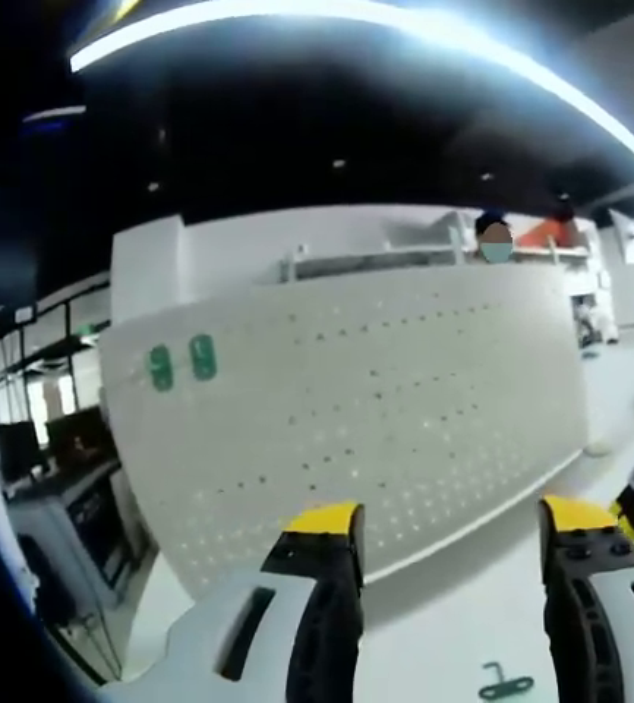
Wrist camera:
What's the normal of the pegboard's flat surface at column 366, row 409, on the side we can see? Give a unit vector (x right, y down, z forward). (0.16, -0.06, -0.99)
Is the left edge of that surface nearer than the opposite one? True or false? true
